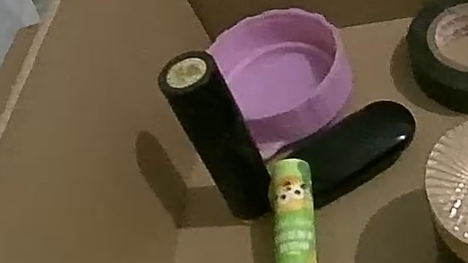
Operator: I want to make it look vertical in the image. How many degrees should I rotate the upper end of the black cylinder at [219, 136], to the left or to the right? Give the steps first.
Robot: Ends: upper [175, 57]; lower [260, 216]
Result: turn it 28° right
